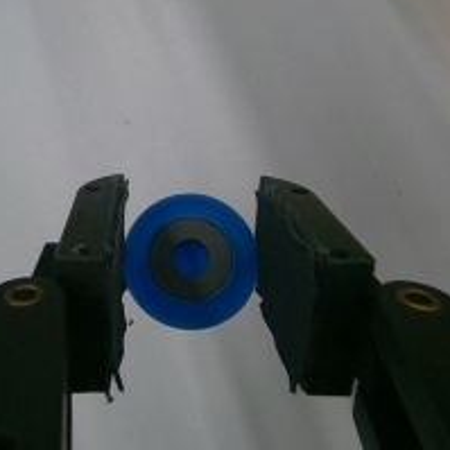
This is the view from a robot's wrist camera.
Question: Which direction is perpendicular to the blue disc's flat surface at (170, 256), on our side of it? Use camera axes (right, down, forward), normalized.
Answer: [0.04, -0.08, -1.00]

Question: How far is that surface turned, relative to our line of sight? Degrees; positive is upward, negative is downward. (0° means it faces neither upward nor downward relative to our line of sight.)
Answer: 1

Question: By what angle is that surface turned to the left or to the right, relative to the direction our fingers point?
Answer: Left by 9 degrees.

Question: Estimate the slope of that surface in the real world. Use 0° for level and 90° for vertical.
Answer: 12 degrees.

